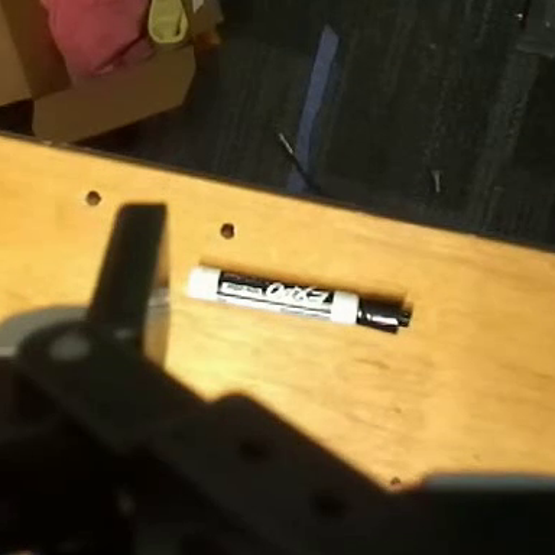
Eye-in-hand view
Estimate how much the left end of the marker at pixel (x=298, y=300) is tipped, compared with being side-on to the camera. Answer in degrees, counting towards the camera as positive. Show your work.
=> Ends: left (x=188, y=280); right (x=410, y=319)
Axis, right to left (right, down, forward): x=-0.98, y=-0.17, z=0.13
Result: -6
